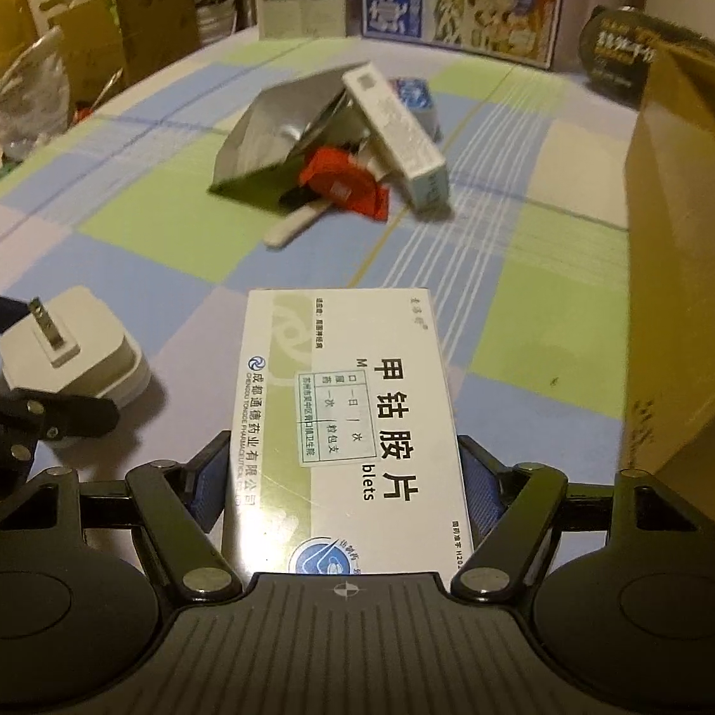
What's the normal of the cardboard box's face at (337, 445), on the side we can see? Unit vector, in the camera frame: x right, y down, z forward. (0.04, -0.59, -0.81)
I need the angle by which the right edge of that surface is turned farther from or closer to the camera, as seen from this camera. 0 degrees.
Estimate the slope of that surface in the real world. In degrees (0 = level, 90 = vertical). 2 degrees.
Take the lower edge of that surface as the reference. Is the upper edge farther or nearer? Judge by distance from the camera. Farther.
